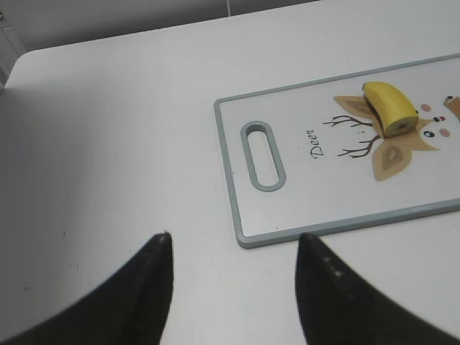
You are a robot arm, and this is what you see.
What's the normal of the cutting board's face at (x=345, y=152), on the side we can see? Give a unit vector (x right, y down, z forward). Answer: x=-0.10, y=-0.60, z=-0.79
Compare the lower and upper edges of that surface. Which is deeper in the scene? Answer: upper
